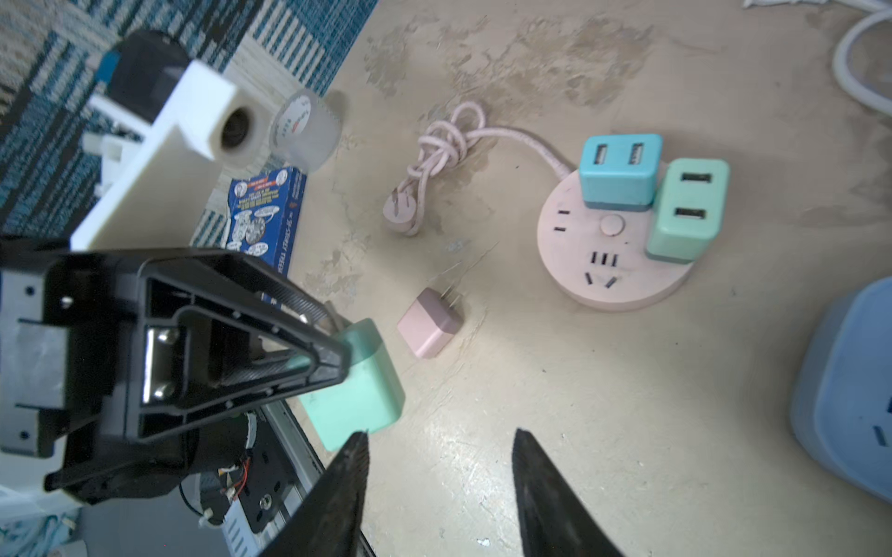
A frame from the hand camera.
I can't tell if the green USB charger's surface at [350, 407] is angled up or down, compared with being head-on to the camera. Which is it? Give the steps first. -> Normal (right, down, forward): x=-0.04, y=0.14, z=-0.99
Result: Down.
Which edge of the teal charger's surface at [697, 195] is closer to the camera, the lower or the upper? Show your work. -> Normal (right, down, forward): x=-0.41, y=-0.23, z=-0.88
Result: Lower.
